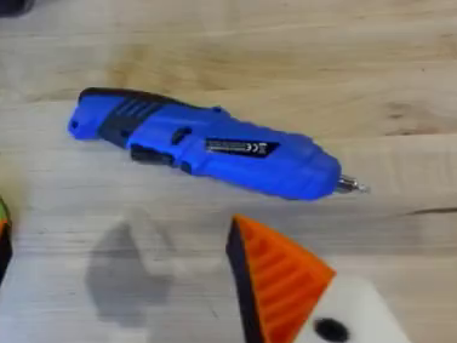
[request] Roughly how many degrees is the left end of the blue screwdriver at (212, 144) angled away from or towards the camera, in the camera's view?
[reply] 5 degrees away
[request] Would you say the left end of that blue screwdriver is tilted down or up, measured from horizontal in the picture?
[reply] Up
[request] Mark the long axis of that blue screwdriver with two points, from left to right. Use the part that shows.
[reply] (74, 103) and (368, 190)
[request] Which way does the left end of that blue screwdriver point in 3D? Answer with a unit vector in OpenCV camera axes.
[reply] x=-0.95, y=-0.31, z=0.03
